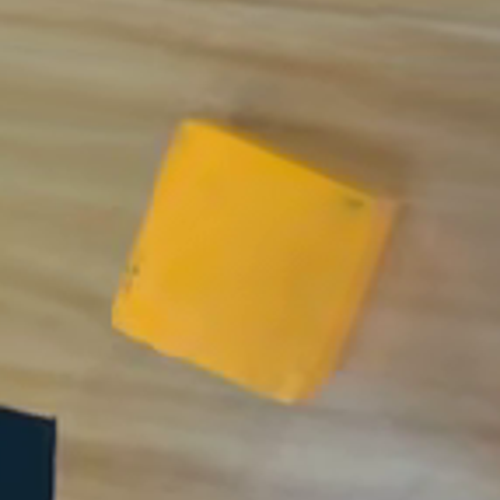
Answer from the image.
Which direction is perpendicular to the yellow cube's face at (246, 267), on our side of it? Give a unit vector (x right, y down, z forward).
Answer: (-0.15, 0.01, -0.99)
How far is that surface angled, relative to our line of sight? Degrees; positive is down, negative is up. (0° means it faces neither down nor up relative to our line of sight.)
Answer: 2
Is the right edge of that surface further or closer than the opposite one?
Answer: closer
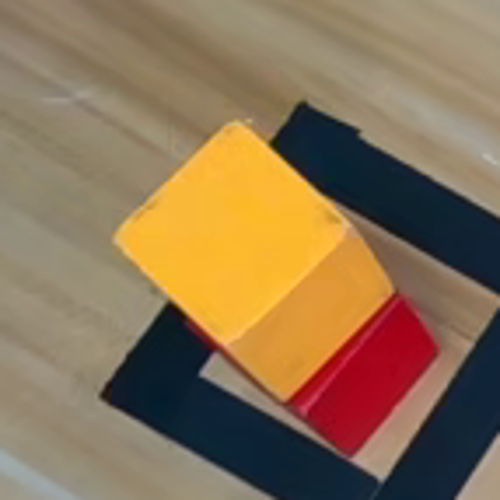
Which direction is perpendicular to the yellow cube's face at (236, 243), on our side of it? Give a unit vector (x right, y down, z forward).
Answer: (-0.27, -0.33, -0.90)
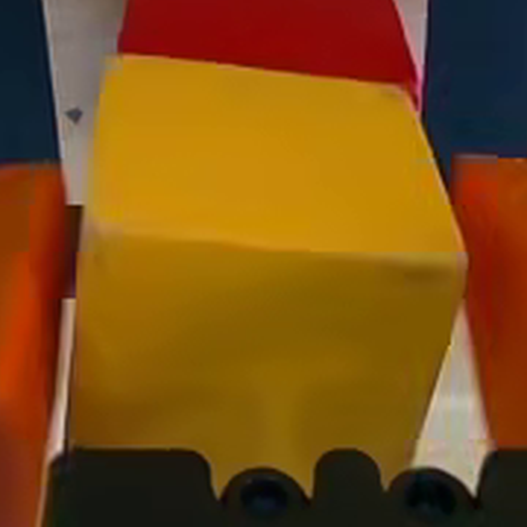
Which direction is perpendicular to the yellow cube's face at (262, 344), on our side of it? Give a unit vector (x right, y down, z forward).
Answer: (0.05, 0.55, -0.83)
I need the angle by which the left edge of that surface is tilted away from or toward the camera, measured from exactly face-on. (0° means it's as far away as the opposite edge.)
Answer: 3 deg toward
